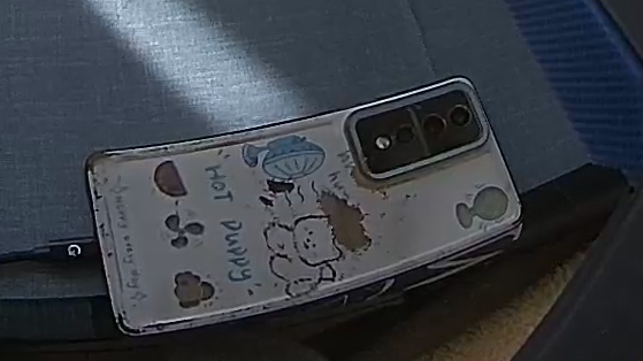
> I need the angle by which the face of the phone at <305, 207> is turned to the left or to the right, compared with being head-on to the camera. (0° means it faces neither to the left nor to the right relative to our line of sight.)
Right by 15°
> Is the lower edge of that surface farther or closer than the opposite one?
Closer
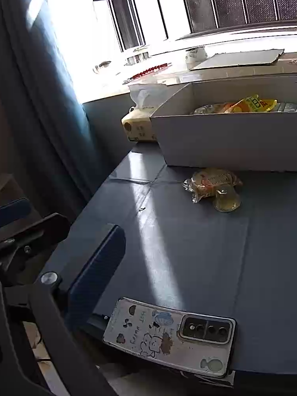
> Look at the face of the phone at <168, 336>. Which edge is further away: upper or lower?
Upper
